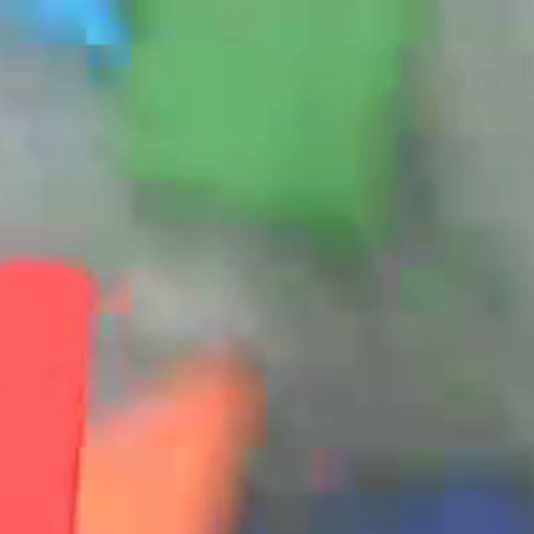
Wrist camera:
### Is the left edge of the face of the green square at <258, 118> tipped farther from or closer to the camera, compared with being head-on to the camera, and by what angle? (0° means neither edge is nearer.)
Closer by 9°

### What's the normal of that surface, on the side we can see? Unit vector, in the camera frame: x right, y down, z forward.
(0.17, 0.02, -0.99)

